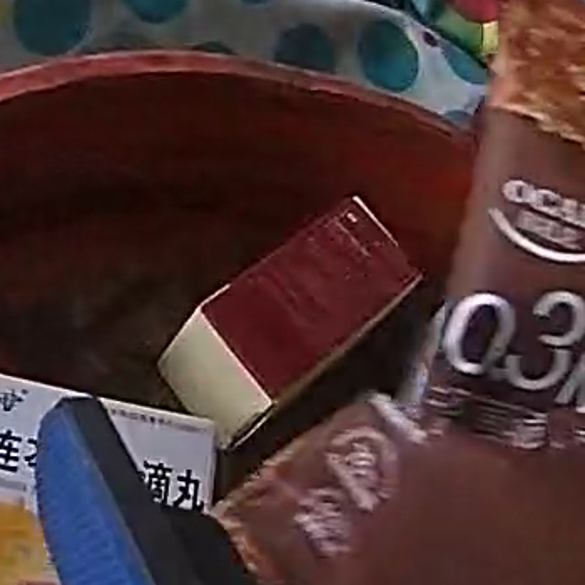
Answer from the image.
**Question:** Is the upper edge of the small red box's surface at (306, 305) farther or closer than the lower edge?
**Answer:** Farther.

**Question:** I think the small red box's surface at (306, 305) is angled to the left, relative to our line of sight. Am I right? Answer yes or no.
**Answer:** No.

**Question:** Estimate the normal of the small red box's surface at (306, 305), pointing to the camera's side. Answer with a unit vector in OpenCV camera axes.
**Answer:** (0.44, -0.47, -0.76)

